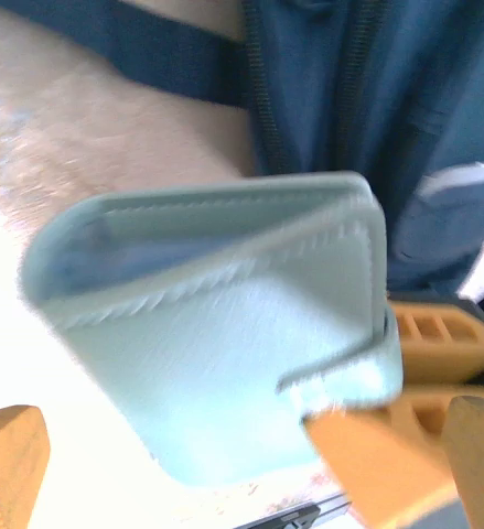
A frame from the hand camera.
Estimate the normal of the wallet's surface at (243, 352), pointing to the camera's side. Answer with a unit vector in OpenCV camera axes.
[0.21, 0.66, -0.72]
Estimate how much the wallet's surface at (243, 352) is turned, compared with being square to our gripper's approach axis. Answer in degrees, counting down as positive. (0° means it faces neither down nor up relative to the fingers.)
16
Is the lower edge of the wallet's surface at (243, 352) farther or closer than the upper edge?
Farther.
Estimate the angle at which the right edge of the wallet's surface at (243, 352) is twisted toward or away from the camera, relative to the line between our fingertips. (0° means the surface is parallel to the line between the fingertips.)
Away by 12 degrees.
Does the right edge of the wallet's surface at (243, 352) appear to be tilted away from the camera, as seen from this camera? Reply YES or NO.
YES
